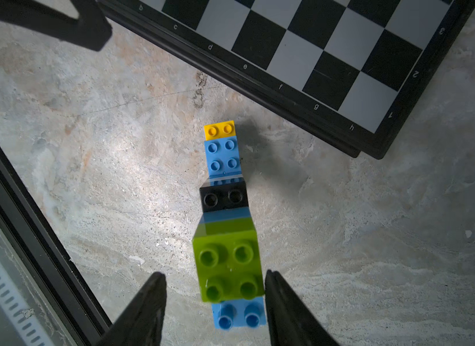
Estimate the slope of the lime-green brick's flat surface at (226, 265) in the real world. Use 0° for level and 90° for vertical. 6 degrees
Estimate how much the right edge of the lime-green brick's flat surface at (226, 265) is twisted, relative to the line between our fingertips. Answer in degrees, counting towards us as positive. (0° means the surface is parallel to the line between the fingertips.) 3
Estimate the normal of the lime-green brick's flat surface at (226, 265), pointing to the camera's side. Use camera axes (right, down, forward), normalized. [0.06, 0.04, -1.00]
